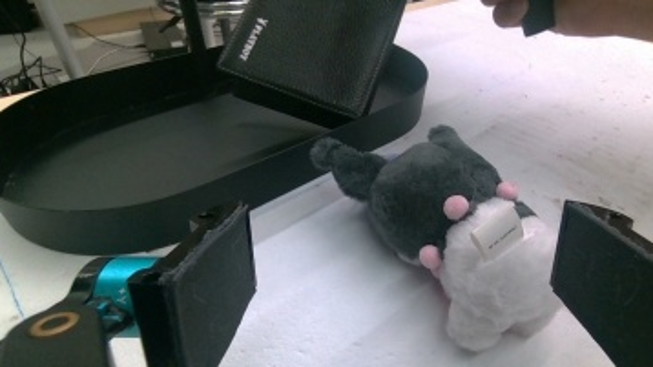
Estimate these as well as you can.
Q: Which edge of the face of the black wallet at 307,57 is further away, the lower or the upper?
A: upper
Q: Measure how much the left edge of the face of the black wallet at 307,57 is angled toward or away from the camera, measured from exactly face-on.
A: away by 2 deg
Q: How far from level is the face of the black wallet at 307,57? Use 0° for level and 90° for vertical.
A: 43 deg
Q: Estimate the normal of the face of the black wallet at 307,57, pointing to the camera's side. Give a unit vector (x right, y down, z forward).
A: x=0.01, y=-0.16, z=-0.99
